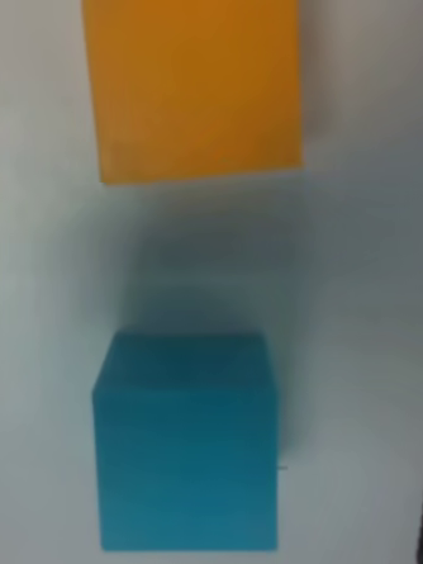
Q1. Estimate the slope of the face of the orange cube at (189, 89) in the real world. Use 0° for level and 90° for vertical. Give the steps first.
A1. Normal (right, down, forward): [0.04, 0.22, -0.97]
Up: [0.02, 0.23, -0.97]
Result: 2°

